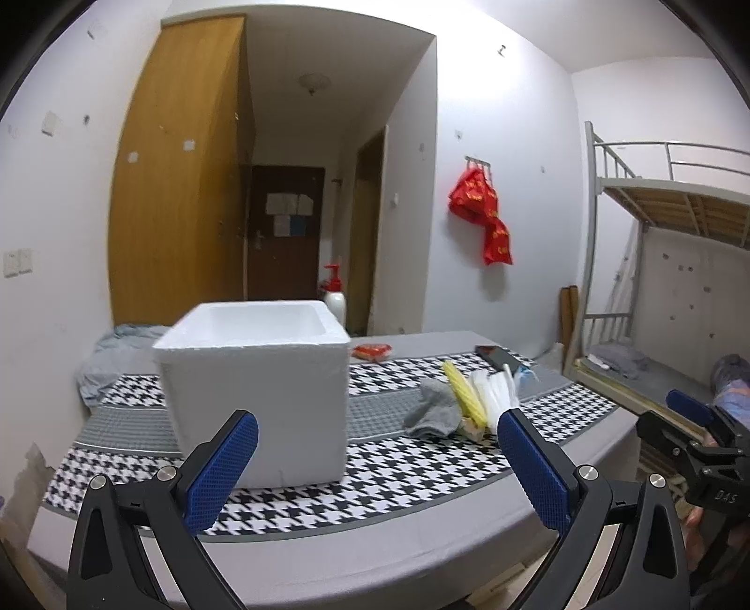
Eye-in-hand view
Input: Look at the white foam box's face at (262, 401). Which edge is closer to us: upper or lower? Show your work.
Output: Normal (right, down, forward): [0.39, 0.18, -0.90]
Result: upper
